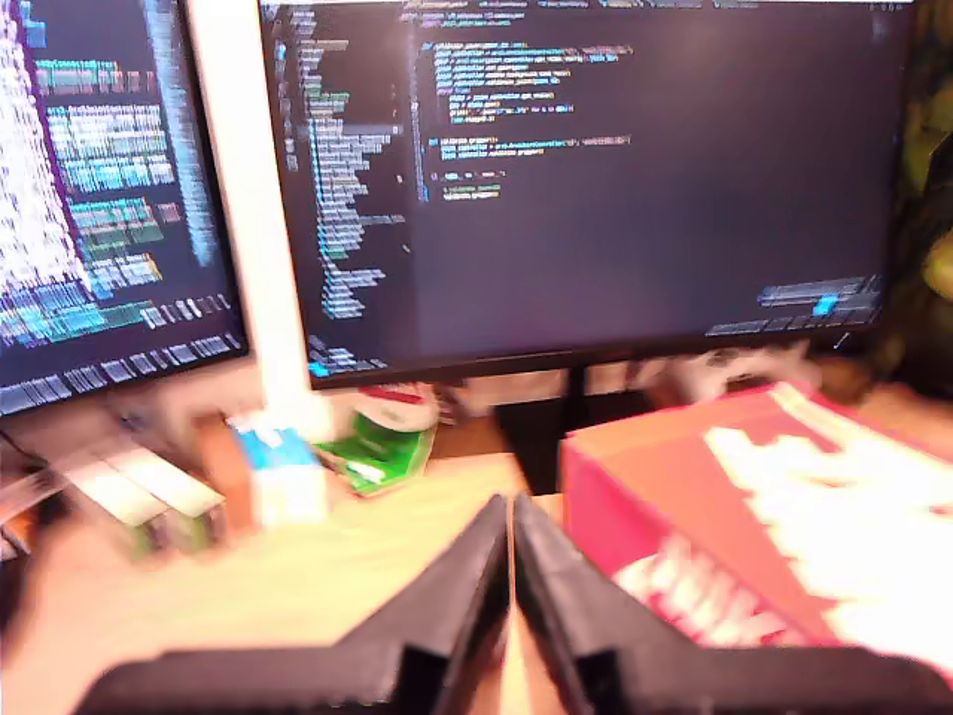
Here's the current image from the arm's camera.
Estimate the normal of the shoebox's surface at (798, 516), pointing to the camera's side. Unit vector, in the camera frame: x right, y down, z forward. x=-0.02, y=-0.93, z=-0.37
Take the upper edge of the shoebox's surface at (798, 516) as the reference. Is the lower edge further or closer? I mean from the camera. Closer
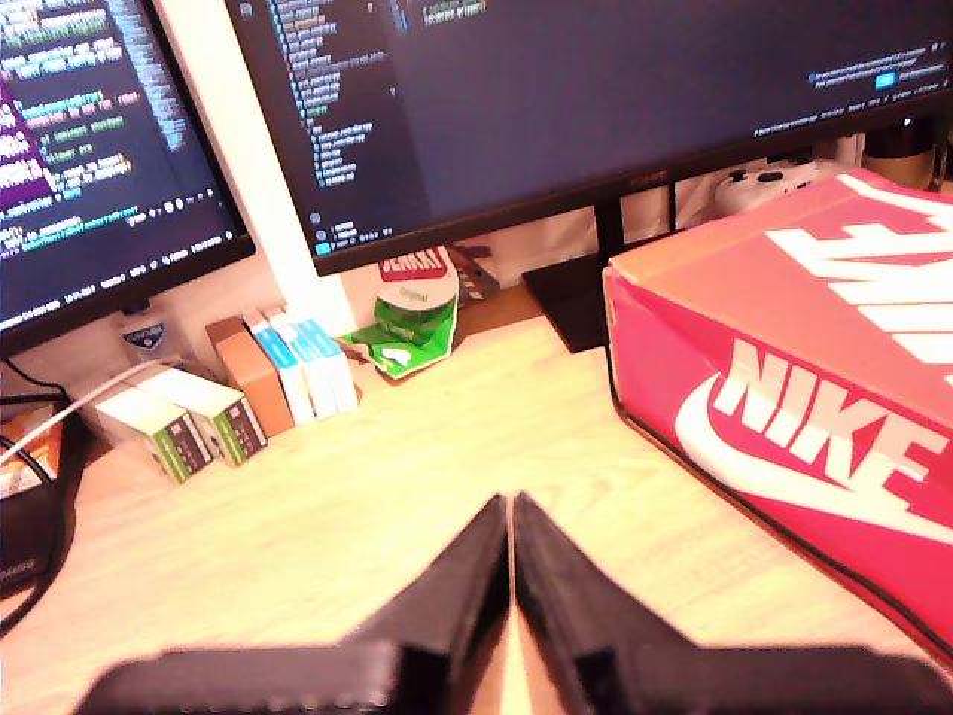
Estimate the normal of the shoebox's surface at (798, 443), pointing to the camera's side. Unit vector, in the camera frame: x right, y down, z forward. x=-0.90, y=0.29, z=-0.32
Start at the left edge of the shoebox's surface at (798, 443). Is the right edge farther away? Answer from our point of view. Nope
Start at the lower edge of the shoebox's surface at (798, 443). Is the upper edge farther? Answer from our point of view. Nope
